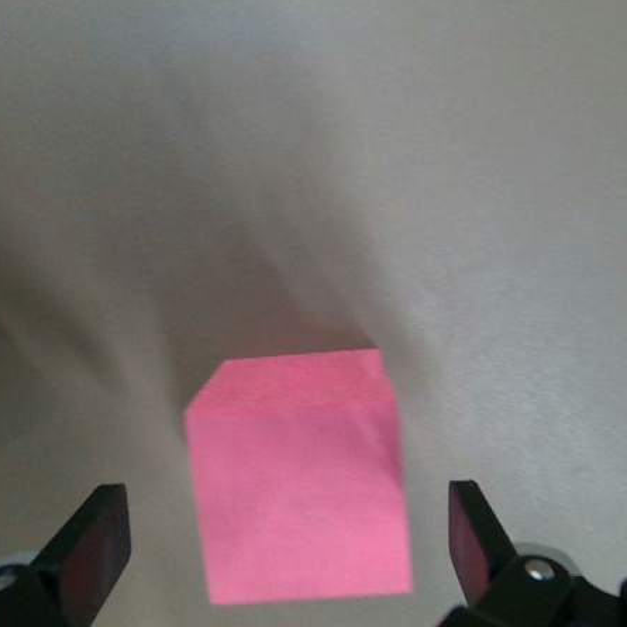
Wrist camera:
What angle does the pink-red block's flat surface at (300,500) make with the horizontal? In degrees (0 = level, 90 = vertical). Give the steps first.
Normal (right, down, forward): [-0.04, 0.16, -0.99]
Up: [-0.04, 0.17, -0.98]
Result: 1 degree

